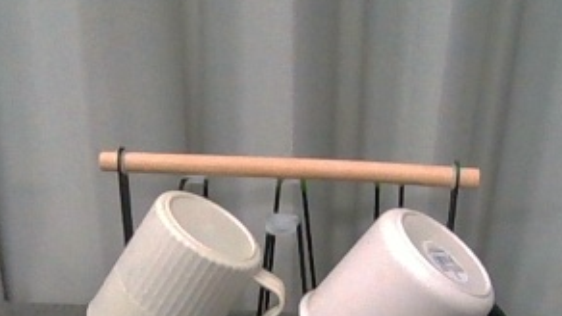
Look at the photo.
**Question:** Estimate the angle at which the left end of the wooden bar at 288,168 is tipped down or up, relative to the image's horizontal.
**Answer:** 3° up

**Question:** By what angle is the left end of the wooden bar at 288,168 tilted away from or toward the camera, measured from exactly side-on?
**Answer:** 6° away from the camera

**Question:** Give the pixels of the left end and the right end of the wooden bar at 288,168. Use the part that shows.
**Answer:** 99,160 and 478,177

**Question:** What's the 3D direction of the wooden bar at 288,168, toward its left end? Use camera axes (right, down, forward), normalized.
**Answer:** x=-0.99, y=-0.04, z=0.12

